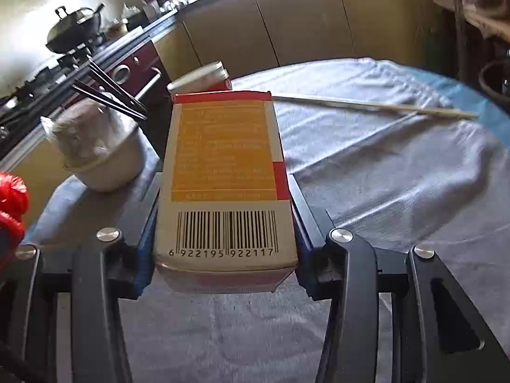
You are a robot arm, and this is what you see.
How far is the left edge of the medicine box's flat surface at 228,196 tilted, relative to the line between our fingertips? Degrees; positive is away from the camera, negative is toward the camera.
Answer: 3
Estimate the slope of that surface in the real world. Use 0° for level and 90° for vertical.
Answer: 25 degrees
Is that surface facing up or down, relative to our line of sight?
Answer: Up
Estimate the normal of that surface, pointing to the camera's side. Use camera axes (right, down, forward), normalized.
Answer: (0.05, -0.48, -0.87)
